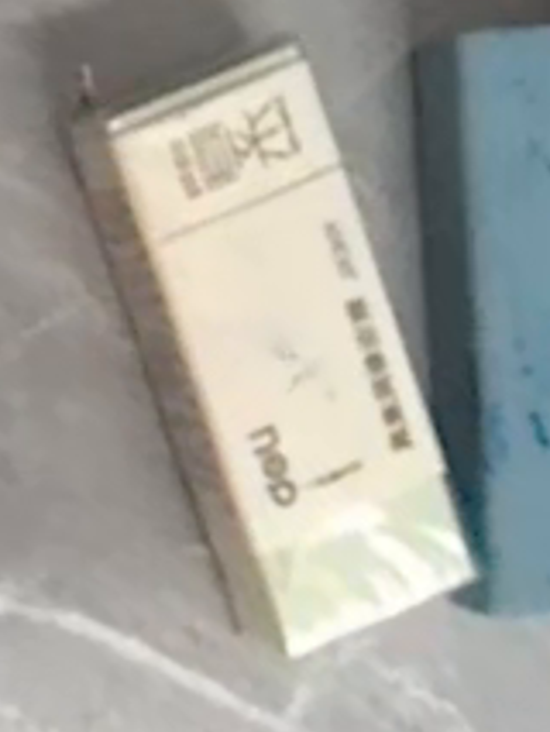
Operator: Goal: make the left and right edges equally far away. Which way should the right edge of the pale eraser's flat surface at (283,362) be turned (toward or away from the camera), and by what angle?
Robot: turn it toward the camera by 20°
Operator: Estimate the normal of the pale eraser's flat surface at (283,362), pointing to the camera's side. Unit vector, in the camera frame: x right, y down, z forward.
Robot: (0.34, 0.07, -0.94)
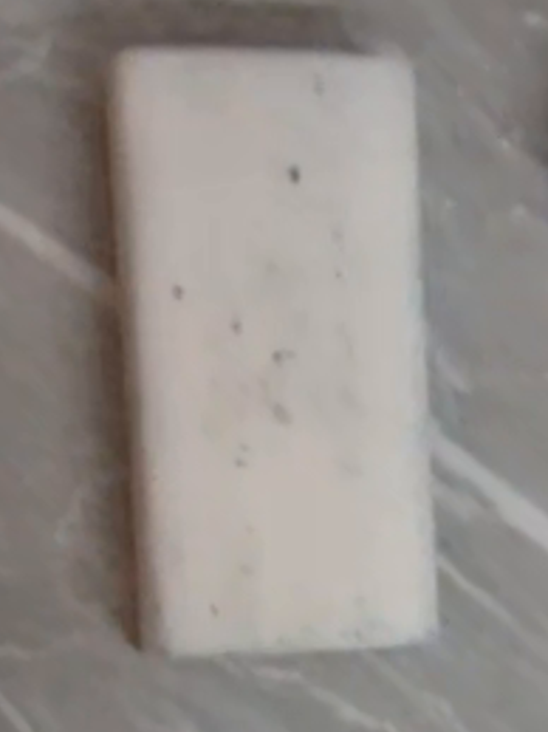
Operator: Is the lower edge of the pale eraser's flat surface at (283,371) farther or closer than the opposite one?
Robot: closer
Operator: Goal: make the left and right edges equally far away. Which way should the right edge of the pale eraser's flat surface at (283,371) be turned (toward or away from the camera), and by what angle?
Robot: turn it toward the camera by 12°
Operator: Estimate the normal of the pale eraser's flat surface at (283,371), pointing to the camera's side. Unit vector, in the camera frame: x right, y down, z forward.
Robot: (0.20, -0.16, -0.97)
